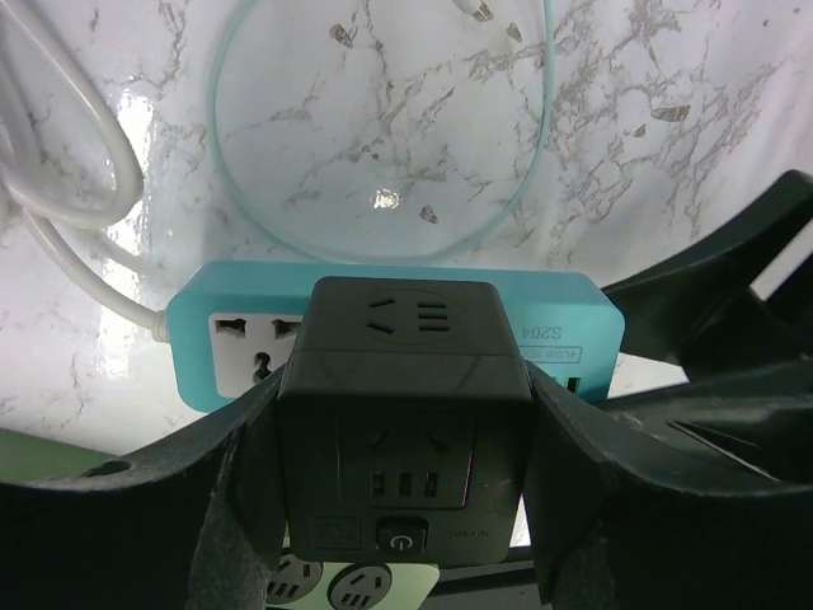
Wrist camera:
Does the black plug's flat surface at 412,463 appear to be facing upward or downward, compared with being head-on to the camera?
Down
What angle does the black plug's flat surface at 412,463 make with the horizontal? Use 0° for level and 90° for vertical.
17°
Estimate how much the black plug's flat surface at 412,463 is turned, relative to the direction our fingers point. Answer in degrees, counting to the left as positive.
-3
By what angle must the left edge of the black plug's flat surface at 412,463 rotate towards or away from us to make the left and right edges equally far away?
Turn it away from us by 3°
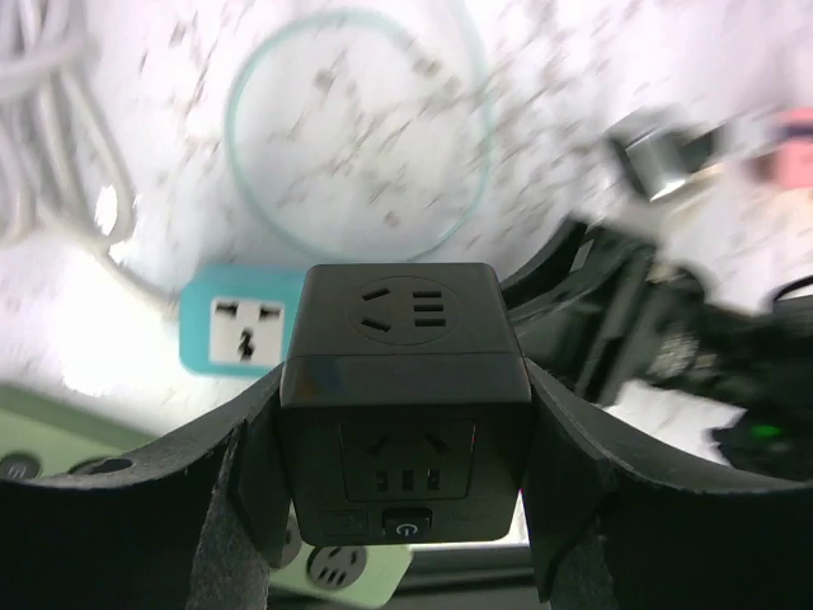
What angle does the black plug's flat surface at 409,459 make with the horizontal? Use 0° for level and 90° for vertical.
30°
